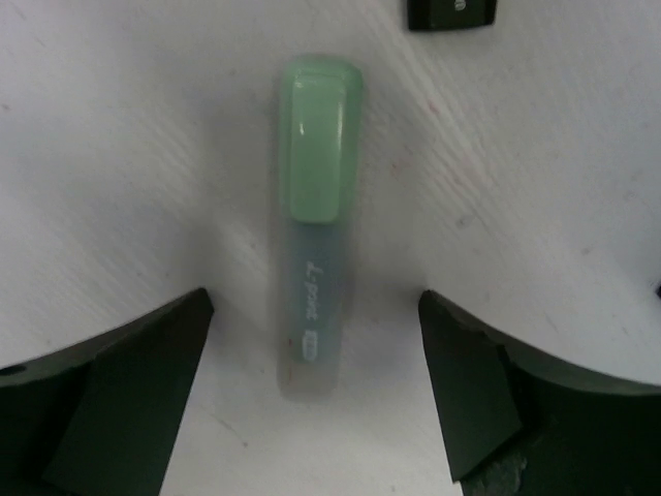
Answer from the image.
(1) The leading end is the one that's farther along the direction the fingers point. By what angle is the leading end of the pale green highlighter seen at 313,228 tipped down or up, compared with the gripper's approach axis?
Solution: 65 degrees up.
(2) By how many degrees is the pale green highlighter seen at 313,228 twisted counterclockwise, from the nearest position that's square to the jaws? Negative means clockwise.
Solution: -4
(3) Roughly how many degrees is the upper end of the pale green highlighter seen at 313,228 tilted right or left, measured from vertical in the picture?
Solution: 3 degrees right.
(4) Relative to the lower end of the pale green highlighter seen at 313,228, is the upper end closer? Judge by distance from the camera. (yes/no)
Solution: Yes.
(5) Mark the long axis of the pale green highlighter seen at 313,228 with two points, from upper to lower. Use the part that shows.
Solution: 323,56 and 304,393
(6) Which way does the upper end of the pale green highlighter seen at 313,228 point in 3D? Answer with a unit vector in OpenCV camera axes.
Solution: x=0.07, y=-0.91, z=-0.42
